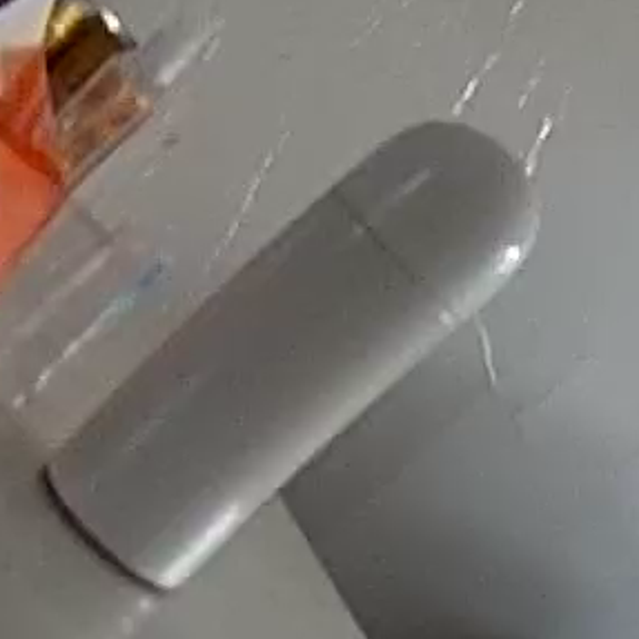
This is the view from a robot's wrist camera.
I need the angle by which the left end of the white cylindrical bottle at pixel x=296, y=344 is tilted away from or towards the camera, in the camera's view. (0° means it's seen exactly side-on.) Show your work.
Ends: left x=97, y=555; right x=507, y=146
Axis, right to left (right, down, forward): x=-0.70, y=0.71, z=0.05
Result: Away by 4 deg.
